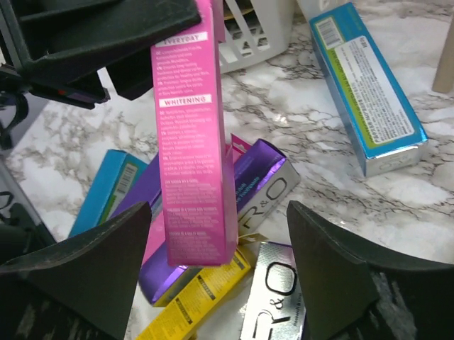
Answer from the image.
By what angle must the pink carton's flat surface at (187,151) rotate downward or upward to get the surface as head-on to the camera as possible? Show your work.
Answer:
Normal (right, down, forward): x=-0.15, y=0.06, z=-0.99
Result: 0 deg
